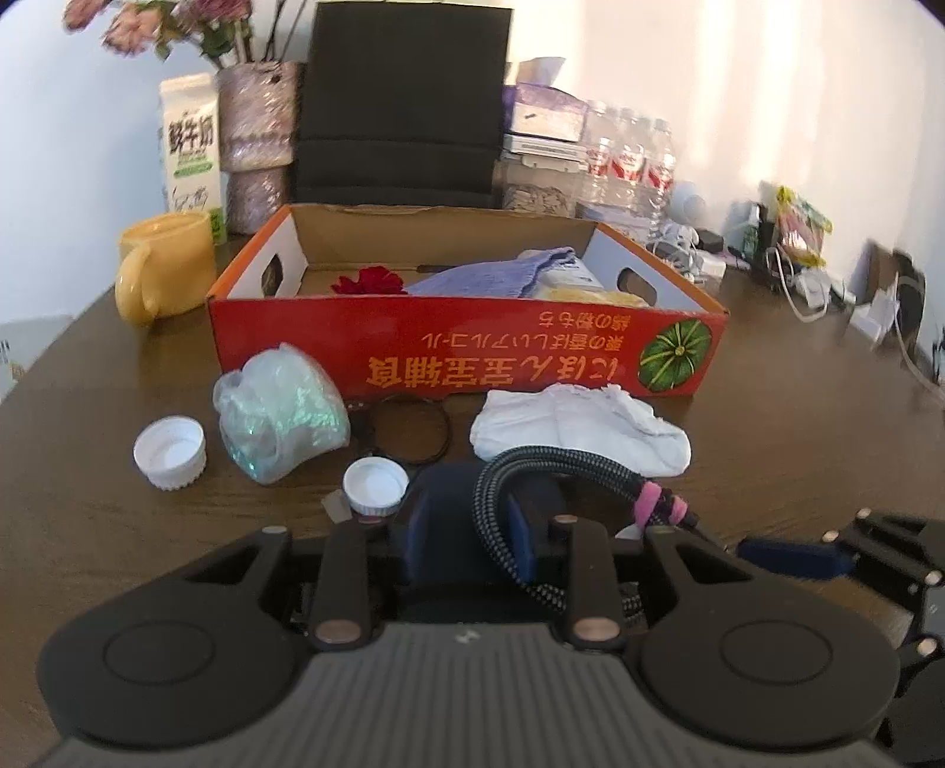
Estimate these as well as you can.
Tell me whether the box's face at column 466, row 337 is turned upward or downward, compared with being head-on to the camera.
Downward.

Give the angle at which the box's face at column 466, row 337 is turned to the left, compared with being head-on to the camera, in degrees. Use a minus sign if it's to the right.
-11

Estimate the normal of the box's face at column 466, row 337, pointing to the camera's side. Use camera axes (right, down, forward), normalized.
x=0.18, y=0.61, z=-0.77

